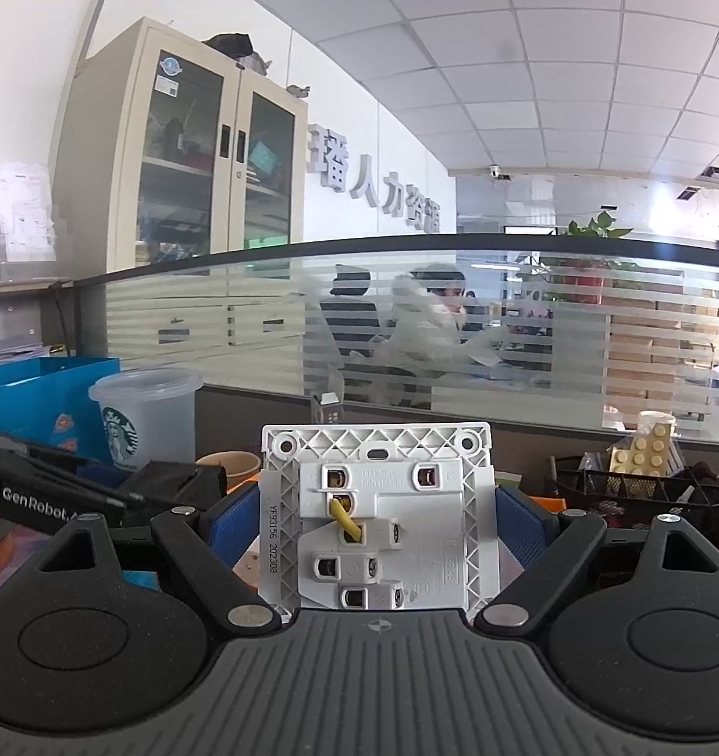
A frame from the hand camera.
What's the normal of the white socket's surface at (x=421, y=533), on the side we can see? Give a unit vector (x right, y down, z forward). x=0.03, y=-0.43, z=-0.90
